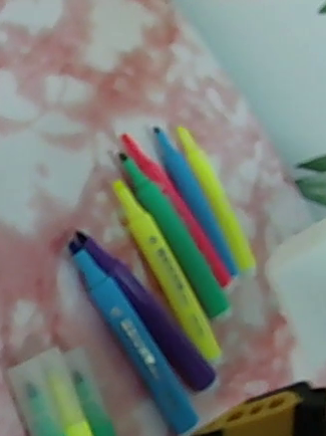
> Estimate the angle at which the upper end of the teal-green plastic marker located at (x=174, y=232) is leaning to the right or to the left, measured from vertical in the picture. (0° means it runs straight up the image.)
left by 32°
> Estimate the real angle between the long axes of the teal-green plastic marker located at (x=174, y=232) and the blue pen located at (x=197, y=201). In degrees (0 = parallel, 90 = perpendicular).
13°
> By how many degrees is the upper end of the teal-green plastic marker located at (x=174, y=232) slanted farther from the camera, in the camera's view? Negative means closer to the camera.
-2
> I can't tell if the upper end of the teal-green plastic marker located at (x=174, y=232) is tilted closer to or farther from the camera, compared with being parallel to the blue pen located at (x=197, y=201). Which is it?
closer
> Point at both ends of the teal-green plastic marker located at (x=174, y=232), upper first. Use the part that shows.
(x=122, y=153) and (x=222, y=314)
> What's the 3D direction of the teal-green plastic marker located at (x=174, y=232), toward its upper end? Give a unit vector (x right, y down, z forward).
(-0.56, -0.83, -0.01)
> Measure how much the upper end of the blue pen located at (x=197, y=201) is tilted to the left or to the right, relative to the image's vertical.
left by 29°
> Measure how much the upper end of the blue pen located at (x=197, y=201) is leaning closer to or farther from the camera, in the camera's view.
farther by 11°
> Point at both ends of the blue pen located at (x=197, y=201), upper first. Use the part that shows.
(x=154, y=128) and (x=236, y=276)
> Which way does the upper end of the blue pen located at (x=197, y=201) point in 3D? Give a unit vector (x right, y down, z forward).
(-0.48, -0.85, 0.20)
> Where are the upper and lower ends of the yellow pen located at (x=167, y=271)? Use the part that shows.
(x=114, y=182) and (x=214, y=363)
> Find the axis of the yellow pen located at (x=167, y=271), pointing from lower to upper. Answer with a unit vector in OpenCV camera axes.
(-0.53, -0.84, 0.09)
